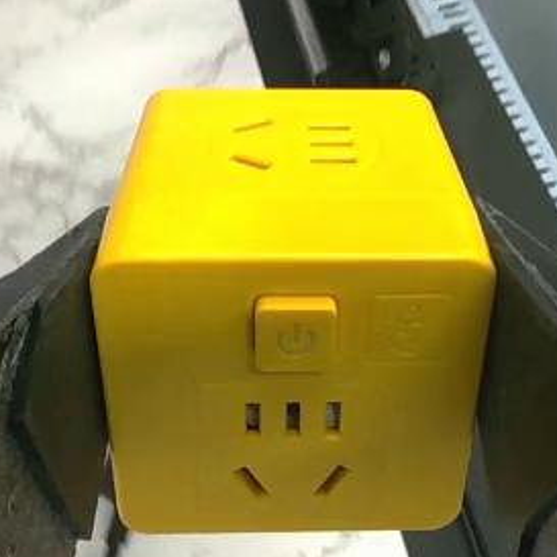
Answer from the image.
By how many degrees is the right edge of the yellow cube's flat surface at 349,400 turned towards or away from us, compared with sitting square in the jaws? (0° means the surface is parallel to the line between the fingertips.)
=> Away from us by 3 deg
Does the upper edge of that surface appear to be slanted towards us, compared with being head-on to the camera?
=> Yes
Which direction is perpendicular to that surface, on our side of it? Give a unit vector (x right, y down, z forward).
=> [0.02, 0.57, -0.82]
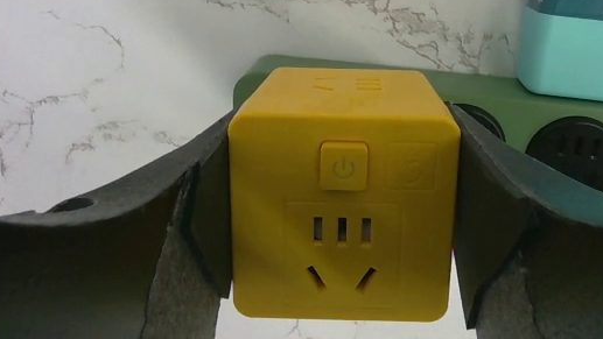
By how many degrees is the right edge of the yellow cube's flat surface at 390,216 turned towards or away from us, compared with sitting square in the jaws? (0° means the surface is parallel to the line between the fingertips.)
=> 0 deg
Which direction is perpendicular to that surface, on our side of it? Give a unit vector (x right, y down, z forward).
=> [-0.10, 0.39, -0.91]
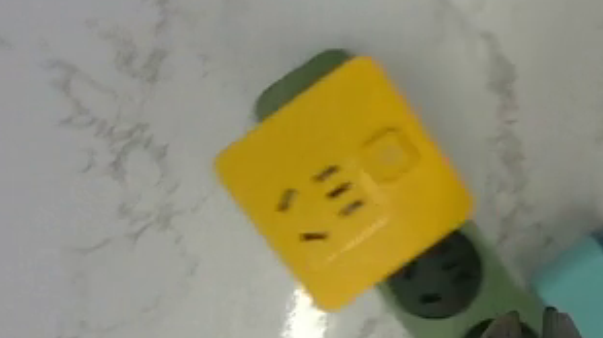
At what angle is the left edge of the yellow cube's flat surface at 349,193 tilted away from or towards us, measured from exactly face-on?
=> Away from us by 8 deg
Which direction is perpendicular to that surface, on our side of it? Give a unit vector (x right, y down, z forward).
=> [-0.19, 0.01, -0.98]
